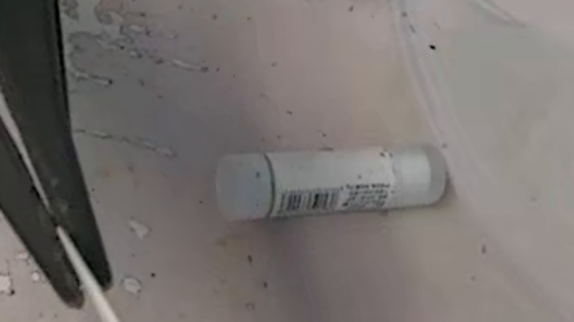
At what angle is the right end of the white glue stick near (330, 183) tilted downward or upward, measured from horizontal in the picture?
Up by 4 deg

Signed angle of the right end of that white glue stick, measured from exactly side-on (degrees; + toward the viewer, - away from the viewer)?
-26

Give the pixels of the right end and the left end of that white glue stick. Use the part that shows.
(446, 175) and (215, 190)

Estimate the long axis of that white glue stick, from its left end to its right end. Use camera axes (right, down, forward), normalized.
[0.92, -0.05, 0.40]

